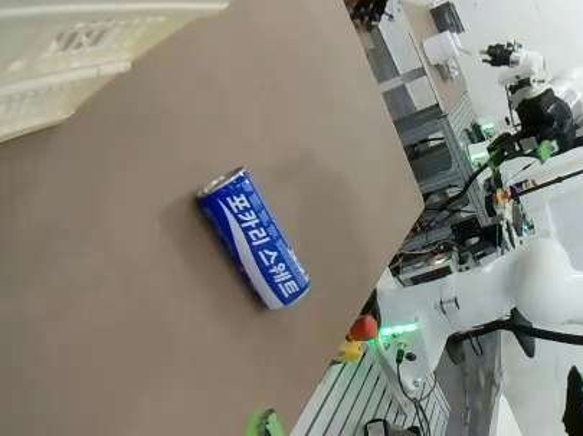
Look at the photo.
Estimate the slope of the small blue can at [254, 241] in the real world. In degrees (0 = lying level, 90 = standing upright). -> 2°.
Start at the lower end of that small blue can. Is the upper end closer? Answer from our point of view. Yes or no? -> Yes.
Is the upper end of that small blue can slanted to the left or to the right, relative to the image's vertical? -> To the left.
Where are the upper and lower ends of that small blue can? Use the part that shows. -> [216, 178] and [292, 302]
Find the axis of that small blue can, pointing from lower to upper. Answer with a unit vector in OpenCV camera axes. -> [-0.49, -0.84, -0.23]
